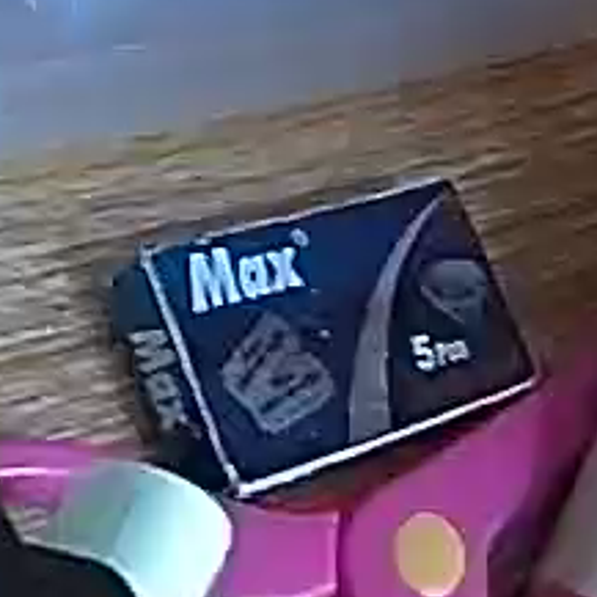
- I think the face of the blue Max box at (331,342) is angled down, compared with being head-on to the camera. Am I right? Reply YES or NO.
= NO
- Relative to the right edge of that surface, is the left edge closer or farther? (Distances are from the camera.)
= Closer
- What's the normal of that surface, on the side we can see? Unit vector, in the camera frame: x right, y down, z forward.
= x=0.52, y=-0.42, z=-0.74
